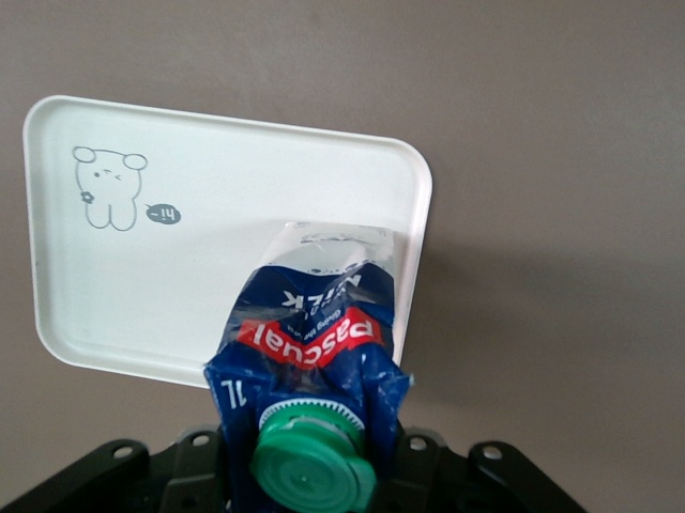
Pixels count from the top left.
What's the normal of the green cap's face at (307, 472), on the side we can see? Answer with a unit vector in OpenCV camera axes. x=-0.18, y=0.32, z=-0.93
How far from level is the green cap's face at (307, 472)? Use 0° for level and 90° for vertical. 8 deg
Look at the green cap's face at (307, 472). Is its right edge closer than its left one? yes
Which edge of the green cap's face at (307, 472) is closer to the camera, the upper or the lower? upper
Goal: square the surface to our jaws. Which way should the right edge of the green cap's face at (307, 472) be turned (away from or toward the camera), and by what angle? turn it away from the camera by 11 deg
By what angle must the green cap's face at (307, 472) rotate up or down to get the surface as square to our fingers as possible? turn it up by 13 deg
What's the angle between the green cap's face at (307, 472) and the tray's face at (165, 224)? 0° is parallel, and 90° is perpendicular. 7 deg
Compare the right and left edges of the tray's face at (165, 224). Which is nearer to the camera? right
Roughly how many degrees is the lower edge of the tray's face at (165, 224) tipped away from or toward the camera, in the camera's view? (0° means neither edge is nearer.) away by 12 deg
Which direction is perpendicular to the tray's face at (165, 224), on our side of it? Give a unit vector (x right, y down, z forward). x=-0.09, y=0.25, z=-0.97
